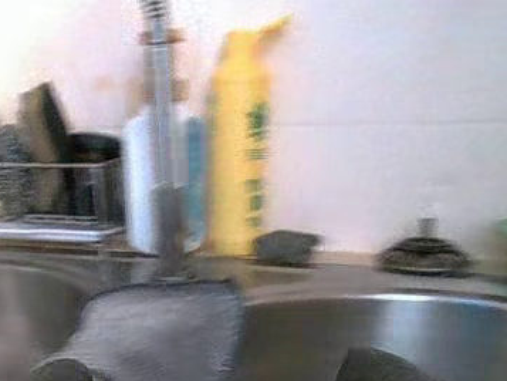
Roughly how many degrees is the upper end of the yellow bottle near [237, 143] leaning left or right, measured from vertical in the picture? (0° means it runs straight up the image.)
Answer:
Right by 2 deg.
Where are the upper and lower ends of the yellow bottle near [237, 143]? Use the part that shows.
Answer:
[242, 15] and [234, 256]
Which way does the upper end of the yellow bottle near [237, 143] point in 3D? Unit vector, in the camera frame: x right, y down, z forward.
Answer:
(0.03, -1.00, -0.04)
